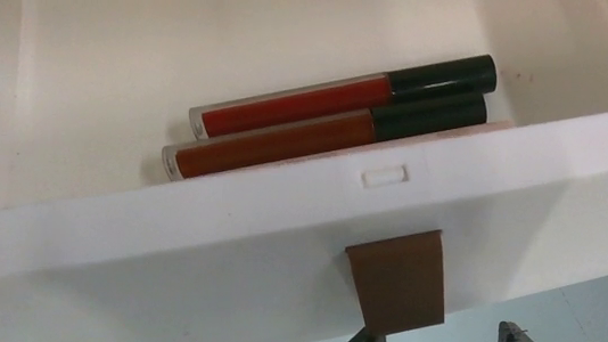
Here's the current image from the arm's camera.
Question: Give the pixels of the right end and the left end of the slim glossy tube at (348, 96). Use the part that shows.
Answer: (496, 70) and (191, 124)

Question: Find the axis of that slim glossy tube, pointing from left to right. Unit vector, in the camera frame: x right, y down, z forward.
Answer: [0.97, -0.22, -0.12]

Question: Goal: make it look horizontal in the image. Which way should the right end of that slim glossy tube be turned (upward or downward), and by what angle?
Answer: Turn it down by 10 degrees

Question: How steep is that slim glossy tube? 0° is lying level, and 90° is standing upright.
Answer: 2 degrees

